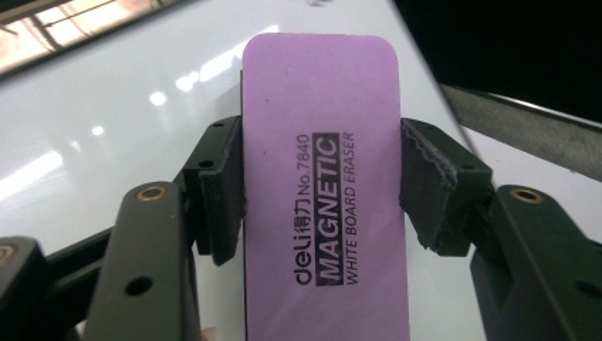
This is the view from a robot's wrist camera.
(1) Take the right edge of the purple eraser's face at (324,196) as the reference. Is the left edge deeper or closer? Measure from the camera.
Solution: closer
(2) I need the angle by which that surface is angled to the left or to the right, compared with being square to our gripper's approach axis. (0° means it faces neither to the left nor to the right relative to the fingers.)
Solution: to the right by 6°
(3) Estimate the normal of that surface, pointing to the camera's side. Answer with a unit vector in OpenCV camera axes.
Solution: (0.10, -0.01, -1.00)
